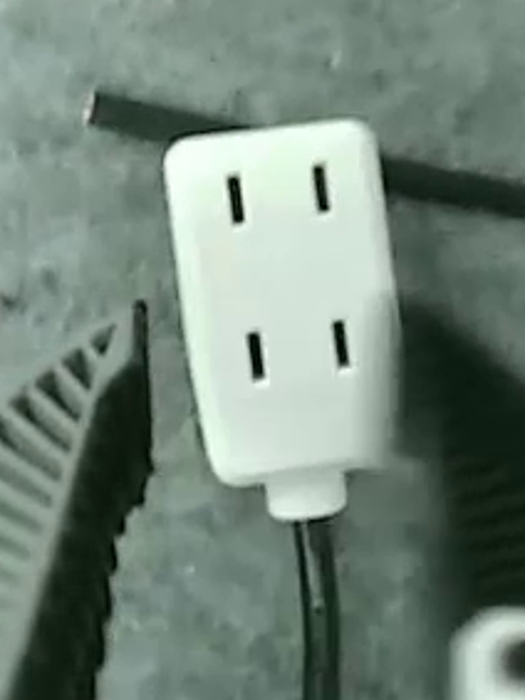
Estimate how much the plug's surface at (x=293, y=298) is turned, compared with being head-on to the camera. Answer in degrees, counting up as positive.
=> -1
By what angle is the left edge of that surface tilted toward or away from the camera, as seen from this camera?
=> Toward the camera by 6°
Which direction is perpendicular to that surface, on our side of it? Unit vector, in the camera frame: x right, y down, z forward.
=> (0.08, 0.06, -1.00)
